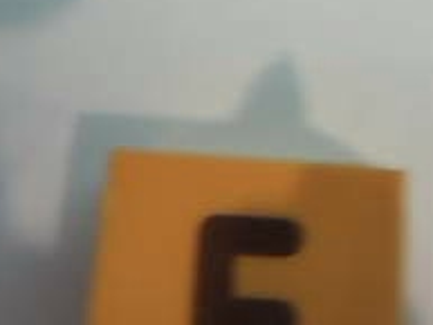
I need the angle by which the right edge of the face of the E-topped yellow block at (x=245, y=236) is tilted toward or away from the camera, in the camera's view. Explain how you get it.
Normal (right, down, forward): x=-0.07, y=-0.04, z=-1.00
Result: 2° toward
